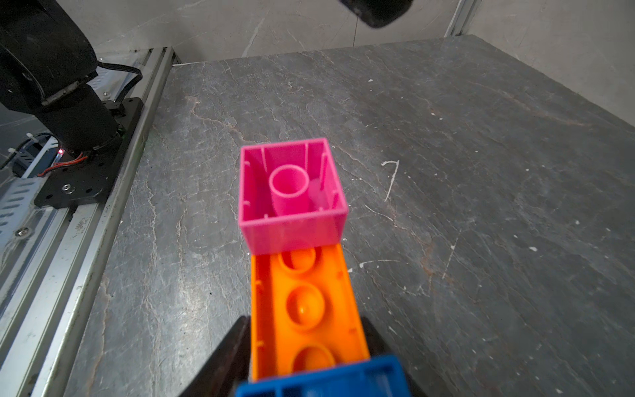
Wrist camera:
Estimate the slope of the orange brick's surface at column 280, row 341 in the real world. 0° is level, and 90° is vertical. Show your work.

Normal (right, down, forward): (0.06, -0.57, -0.82)
Up: (0.03, -0.61, -0.79)
Result: 3°

